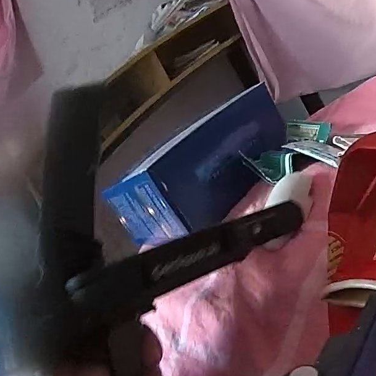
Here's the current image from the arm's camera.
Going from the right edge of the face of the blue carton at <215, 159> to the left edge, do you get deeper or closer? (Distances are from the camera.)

closer

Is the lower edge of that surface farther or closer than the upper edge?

closer

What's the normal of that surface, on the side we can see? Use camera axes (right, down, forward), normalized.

[0.42, -0.11, -0.90]

